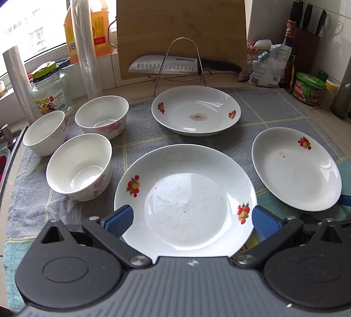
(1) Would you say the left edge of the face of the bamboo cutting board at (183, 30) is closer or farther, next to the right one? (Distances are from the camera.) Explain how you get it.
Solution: Normal (right, down, forward): (0.24, 0.46, -0.85)
Result: closer
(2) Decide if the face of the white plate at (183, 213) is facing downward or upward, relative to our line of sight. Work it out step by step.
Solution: Normal (right, down, forward): (-0.02, -0.67, -0.75)
Result: up
